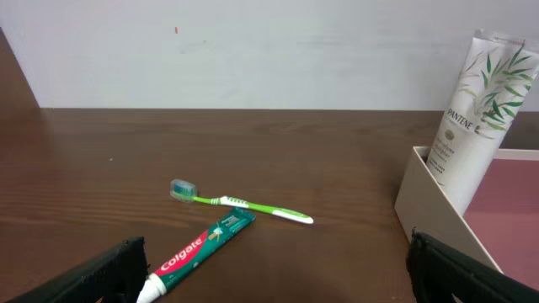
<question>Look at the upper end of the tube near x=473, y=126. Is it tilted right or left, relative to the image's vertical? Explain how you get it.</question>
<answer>Ends: upper x=515, y=31; lower x=438, y=207
Result: Right</answer>
